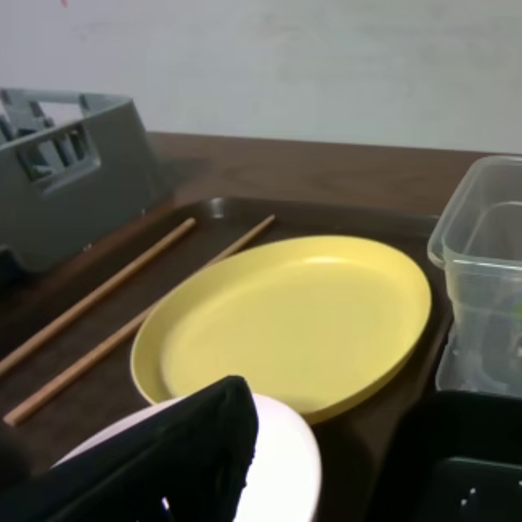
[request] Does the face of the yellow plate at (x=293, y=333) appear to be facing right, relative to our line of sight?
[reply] No
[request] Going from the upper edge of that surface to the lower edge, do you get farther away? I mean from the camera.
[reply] No
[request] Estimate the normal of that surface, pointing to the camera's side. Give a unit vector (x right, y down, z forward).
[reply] x=-0.25, y=-0.82, z=-0.52
